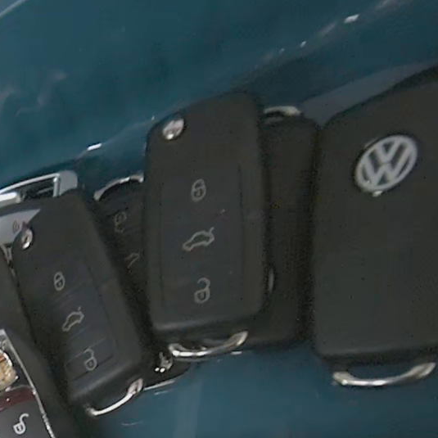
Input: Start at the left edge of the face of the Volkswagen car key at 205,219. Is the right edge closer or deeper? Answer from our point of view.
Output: Closer.
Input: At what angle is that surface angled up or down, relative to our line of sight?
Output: 18 deg up.
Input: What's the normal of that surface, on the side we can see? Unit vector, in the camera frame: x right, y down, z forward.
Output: (-0.19, -0.30, -0.94)
